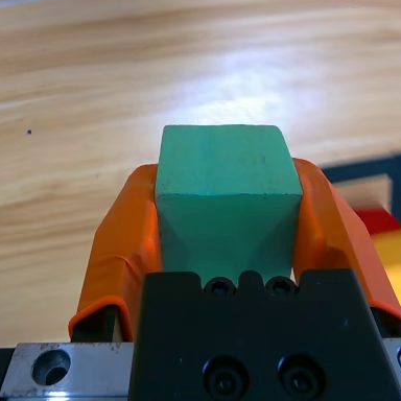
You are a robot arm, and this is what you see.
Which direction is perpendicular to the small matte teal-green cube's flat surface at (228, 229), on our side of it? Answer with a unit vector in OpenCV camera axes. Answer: (0.00, 0.60, -0.80)
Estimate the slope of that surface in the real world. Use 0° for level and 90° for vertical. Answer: 10°
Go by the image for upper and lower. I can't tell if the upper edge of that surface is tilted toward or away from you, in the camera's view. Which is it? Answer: Toward me
